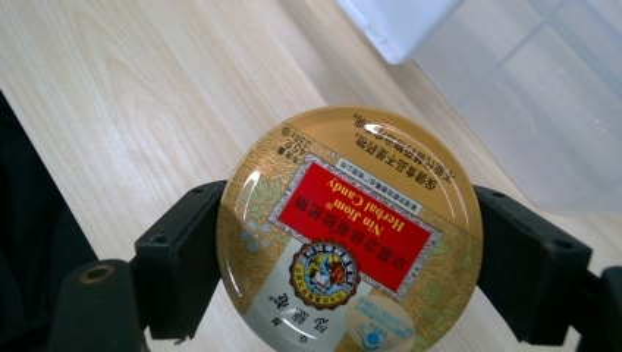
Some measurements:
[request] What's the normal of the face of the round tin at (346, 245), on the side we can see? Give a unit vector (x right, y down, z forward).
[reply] [-0.05, -0.06, -1.00]
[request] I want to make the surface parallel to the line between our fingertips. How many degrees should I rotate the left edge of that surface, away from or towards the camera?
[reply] turn it towards the camera by 3 degrees
